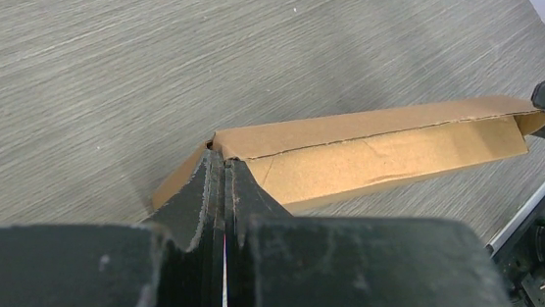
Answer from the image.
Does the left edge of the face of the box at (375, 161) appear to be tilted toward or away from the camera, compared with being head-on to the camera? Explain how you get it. Normal (right, down, forward): x=0.47, y=-0.12, z=-0.88
Result: toward
